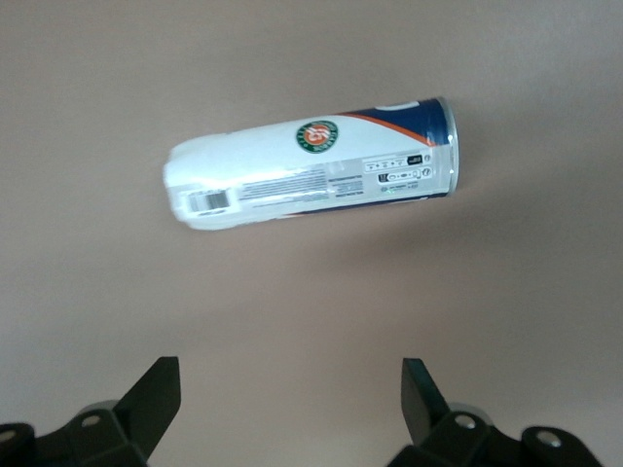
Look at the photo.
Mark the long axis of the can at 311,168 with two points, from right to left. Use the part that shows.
457,141 and 167,195
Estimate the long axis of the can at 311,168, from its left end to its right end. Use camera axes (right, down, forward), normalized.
(0.98, -0.16, -0.11)
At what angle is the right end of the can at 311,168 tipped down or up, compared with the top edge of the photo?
10 degrees up
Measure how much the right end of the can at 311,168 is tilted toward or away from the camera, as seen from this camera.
5 degrees toward the camera
